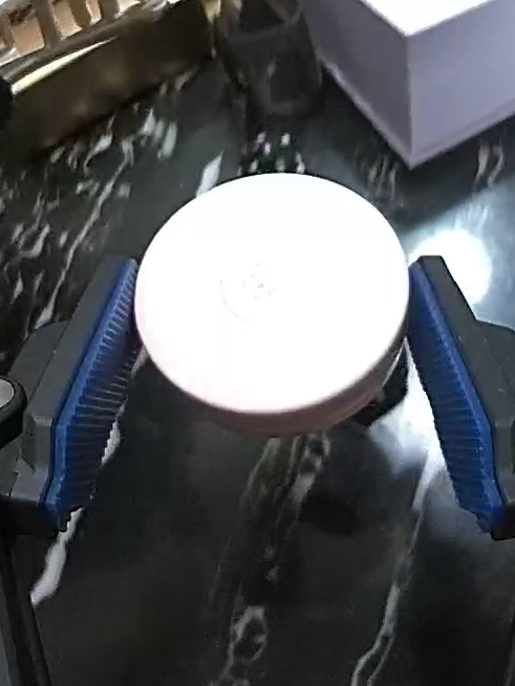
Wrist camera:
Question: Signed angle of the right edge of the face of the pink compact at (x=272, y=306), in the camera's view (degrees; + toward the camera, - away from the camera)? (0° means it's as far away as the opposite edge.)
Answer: 6

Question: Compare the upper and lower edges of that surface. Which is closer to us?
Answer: Lower.

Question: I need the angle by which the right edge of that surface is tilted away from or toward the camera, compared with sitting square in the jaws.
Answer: 6° toward.

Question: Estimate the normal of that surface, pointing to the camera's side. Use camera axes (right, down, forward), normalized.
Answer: [-0.12, -0.36, -0.93]

